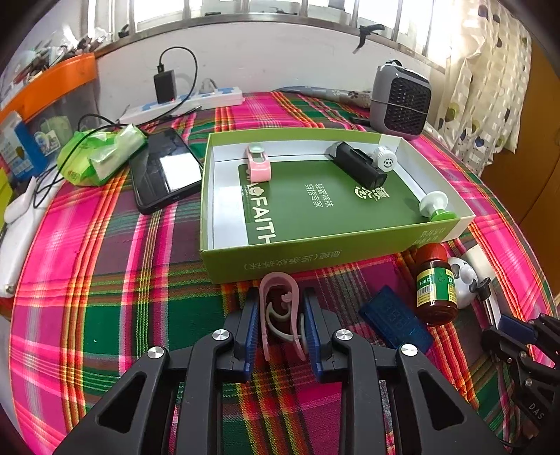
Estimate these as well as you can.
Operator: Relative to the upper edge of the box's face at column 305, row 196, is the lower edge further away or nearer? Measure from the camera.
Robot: nearer
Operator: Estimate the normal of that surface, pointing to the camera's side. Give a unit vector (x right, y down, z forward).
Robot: [0.07, -0.65, -0.76]
